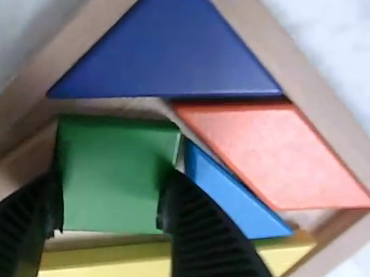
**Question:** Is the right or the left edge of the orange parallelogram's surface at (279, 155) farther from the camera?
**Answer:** Right.

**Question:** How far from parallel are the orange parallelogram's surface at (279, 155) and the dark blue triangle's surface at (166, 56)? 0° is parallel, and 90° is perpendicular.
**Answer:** 5 degrees.

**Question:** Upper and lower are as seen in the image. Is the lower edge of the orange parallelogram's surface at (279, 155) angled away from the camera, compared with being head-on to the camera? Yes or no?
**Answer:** Yes.

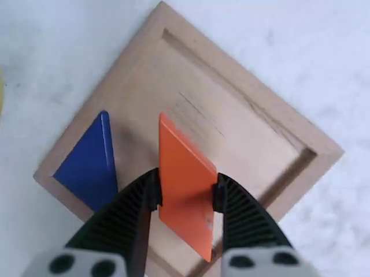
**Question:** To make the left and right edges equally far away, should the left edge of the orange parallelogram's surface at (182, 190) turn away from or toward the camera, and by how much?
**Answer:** Turn it 8 degrees toward the camera.

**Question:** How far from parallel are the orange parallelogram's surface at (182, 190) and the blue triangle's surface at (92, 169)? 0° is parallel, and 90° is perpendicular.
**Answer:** 13 degrees.

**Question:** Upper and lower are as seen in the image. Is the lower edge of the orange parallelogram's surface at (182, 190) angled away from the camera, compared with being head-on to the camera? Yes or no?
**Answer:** Yes.

